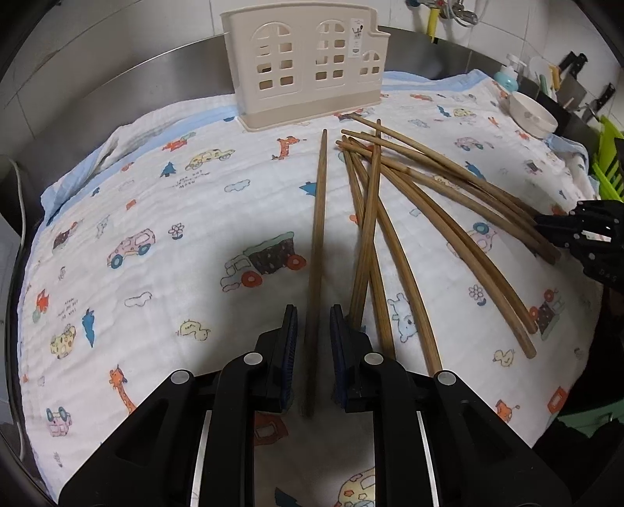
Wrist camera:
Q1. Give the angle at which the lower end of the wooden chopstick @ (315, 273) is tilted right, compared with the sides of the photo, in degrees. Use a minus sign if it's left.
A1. -3

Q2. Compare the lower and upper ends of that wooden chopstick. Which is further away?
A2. Upper

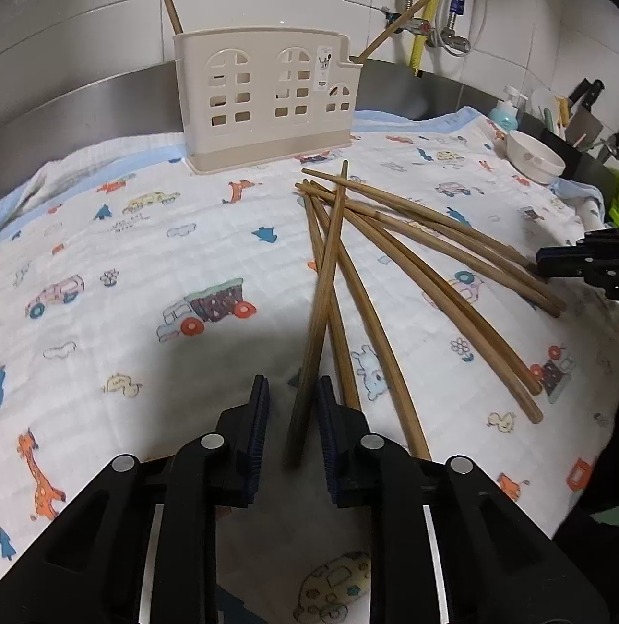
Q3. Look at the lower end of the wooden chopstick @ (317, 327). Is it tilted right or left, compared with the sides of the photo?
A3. Left

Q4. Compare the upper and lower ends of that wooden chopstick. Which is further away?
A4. Upper

